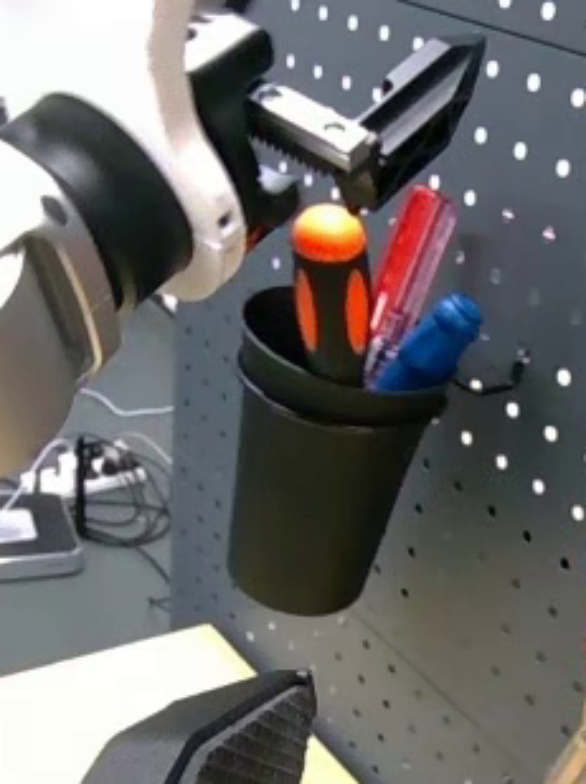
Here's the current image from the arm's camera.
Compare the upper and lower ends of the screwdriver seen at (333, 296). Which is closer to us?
upper

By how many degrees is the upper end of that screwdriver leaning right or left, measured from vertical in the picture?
left by 3 deg

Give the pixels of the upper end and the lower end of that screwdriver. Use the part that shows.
(328, 204) and (337, 385)

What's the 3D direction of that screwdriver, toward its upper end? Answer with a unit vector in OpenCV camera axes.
x=-0.05, y=-0.78, z=-0.63

